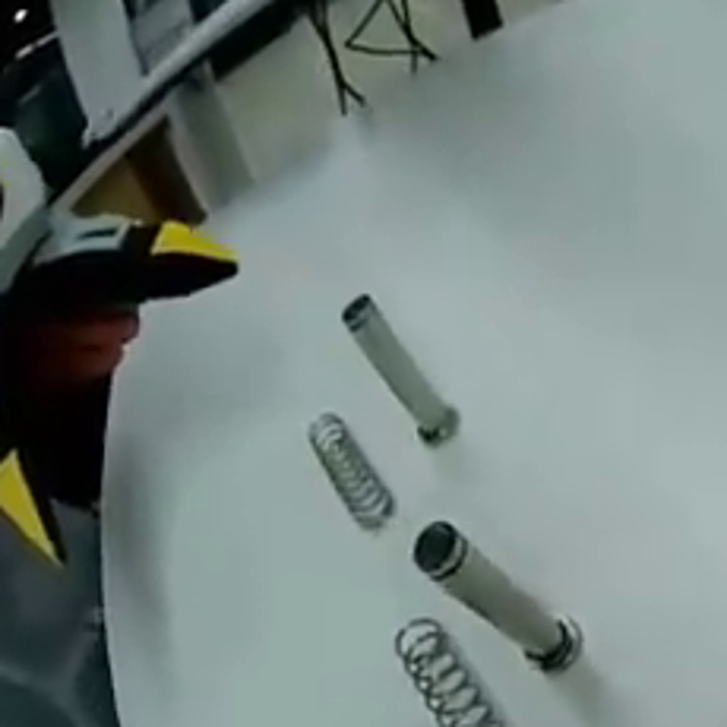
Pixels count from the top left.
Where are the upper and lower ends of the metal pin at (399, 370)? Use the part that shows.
(350, 302) and (451, 437)
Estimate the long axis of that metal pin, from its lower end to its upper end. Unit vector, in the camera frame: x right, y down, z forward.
[-0.55, -0.63, -0.55]
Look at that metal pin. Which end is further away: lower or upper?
Lower
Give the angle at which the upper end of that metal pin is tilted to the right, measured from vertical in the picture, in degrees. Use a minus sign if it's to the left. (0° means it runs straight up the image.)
-37
